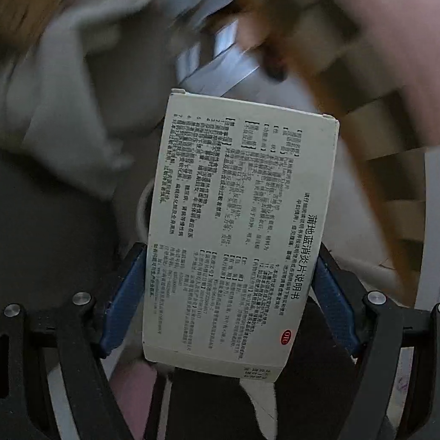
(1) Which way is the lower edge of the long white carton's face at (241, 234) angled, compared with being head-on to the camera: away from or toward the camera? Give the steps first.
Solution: Normal (right, down, forward): [-0.16, 0.13, -0.98]
Result: away
